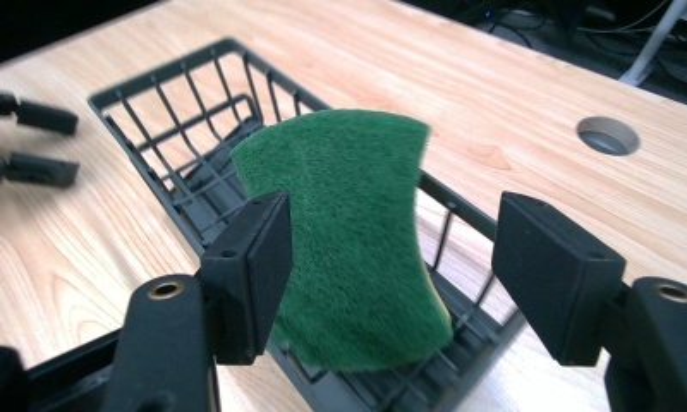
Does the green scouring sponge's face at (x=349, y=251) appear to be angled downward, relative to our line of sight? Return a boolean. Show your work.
Normal (right, down, forward): x=-0.18, y=0.07, z=-0.98
Result: True

